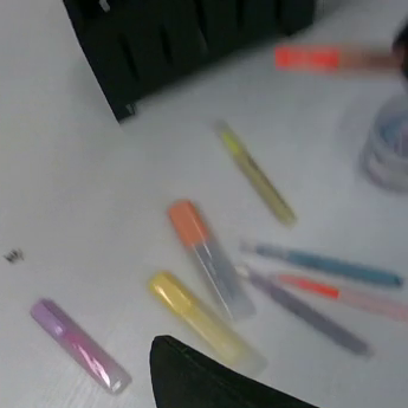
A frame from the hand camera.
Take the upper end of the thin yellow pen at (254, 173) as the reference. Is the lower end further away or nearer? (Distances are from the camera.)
Nearer
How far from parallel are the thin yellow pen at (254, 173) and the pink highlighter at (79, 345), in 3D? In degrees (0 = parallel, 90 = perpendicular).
21°
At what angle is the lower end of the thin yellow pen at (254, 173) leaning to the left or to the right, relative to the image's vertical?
Right by 36°
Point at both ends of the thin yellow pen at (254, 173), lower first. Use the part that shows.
(291, 225) and (217, 122)
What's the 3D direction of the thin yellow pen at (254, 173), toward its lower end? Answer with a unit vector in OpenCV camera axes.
x=0.50, y=0.79, z=-0.37
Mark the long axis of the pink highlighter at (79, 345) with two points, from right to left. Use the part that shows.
(124, 389) and (36, 303)
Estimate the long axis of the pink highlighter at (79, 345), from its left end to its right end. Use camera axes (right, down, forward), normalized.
x=0.78, y=0.59, z=-0.22
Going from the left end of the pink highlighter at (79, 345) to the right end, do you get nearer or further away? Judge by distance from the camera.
Nearer
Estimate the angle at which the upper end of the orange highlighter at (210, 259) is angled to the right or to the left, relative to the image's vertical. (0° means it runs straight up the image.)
Left by 31°
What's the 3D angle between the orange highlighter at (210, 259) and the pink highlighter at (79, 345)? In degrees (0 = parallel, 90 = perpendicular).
21°
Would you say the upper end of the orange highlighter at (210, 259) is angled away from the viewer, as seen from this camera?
Yes
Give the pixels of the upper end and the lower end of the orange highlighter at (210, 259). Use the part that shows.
(176, 202) and (244, 318)
